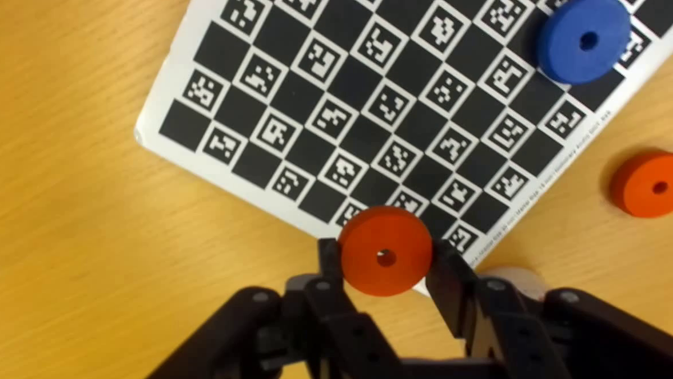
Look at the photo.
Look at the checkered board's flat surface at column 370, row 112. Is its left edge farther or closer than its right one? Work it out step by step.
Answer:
Normal (right, down, forward): (0.08, 0.38, -0.92)
Result: closer
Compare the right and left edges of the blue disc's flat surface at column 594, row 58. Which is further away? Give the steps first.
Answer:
Normal (right, down, forward): (0.08, 0.37, -0.92)
Result: the right edge
